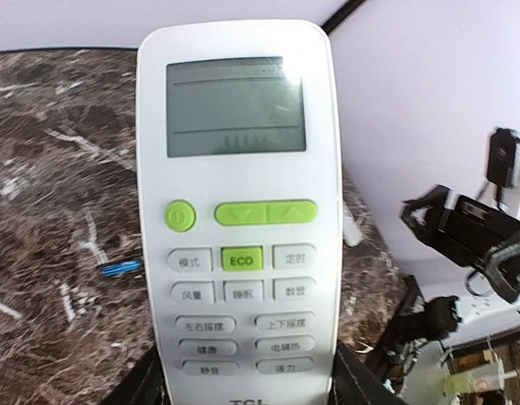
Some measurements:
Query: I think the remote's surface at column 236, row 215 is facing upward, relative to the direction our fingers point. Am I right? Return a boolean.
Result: True
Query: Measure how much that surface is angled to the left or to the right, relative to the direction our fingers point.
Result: 2° right
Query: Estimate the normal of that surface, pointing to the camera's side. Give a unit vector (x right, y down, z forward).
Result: (0.08, 0.09, -0.99)
